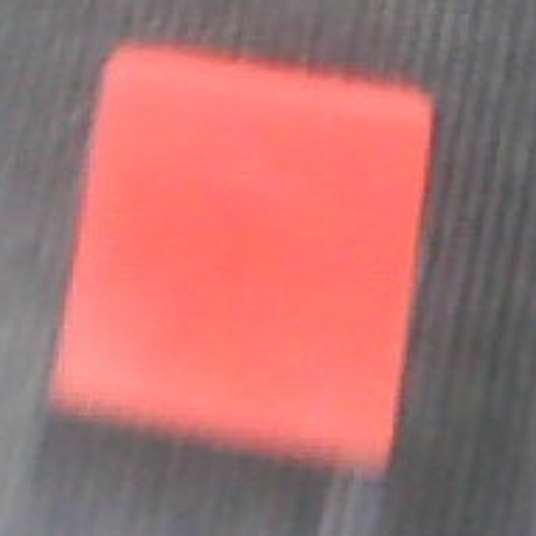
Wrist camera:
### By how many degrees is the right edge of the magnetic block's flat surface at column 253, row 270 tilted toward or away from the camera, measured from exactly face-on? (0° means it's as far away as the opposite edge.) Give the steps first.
Normal (right, down, forward): [-0.08, 0.11, -0.99]
Result: 5 deg toward

